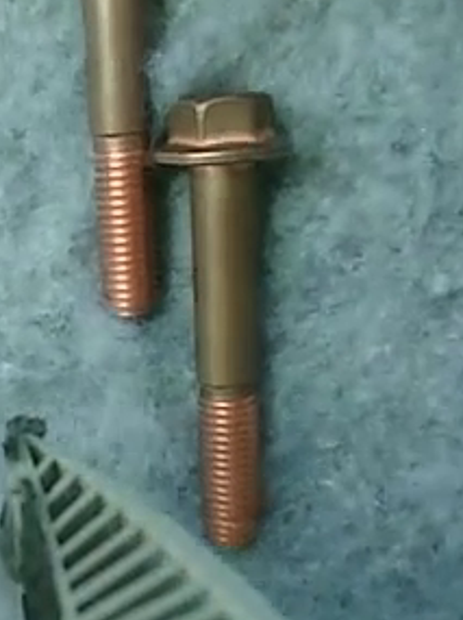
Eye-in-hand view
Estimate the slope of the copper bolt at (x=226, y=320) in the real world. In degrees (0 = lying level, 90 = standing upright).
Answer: 6°.
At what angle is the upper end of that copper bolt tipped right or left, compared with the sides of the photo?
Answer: Left by 1°.
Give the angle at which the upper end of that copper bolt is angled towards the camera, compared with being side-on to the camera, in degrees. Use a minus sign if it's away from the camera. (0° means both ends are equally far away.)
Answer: 19
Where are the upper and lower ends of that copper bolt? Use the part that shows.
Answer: (x=221, y=96) and (x=233, y=547)
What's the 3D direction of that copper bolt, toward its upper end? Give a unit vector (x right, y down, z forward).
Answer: x=-0.02, y=-0.95, z=-0.30
